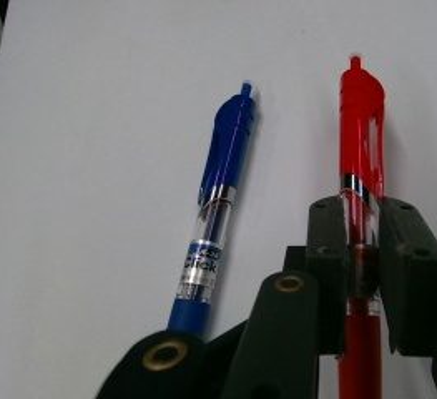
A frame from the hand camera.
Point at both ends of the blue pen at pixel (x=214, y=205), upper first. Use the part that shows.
(x=242, y=82) and (x=186, y=334)
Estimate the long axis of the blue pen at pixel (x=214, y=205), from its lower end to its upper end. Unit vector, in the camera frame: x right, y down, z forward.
x=0.19, y=-0.90, z=0.38
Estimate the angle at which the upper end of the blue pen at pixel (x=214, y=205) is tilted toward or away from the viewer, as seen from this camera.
24 degrees away
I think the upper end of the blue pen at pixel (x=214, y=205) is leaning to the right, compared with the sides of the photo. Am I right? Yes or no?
yes
